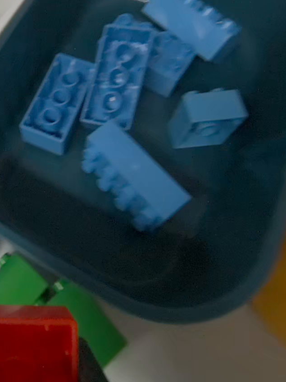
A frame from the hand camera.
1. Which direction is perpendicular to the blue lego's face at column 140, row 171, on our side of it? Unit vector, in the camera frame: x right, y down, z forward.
[0.23, -0.34, -0.91]
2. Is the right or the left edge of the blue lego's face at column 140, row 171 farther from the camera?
Right.
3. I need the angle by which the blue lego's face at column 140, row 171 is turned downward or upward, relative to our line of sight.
Up by 24°.
